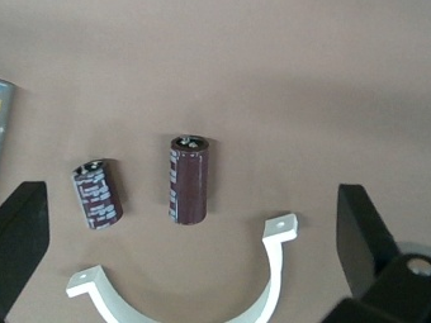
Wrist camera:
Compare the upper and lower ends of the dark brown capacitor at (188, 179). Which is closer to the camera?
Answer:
Upper.
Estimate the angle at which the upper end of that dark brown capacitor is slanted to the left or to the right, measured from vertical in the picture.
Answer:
Right by 1 degree.
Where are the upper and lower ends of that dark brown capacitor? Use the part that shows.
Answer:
(189, 136) and (187, 224)
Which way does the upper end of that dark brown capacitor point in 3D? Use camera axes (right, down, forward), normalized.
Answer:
(0.03, -0.92, -0.40)
